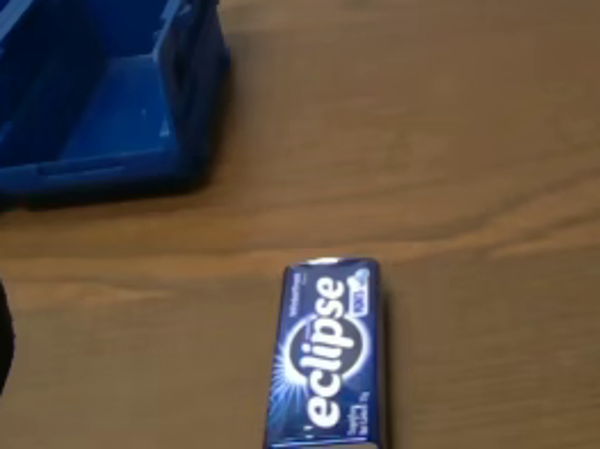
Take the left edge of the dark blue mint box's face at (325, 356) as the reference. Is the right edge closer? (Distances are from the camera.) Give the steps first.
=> Normal (right, down, forward): (-0.17, -0.68, -0.71)
Result: yep
